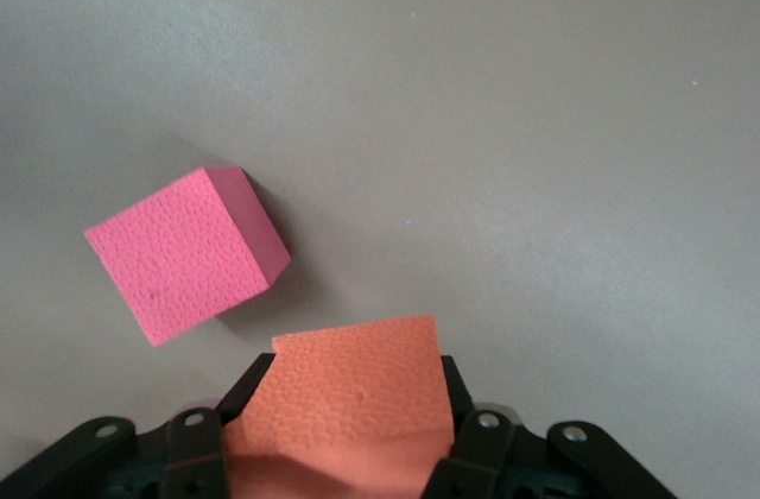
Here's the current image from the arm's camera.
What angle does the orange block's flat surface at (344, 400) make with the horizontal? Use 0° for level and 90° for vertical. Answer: 78°
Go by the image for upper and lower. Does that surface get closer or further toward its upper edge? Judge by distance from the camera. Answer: further
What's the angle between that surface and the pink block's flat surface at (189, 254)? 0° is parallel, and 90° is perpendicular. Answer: 77°
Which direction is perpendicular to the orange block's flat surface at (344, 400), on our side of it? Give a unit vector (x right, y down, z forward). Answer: (-0.05, -0.92, -0.38)
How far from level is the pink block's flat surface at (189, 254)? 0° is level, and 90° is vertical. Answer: 1°
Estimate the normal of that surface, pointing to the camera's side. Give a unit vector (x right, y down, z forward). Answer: (0.03, 0.17, -0.99)
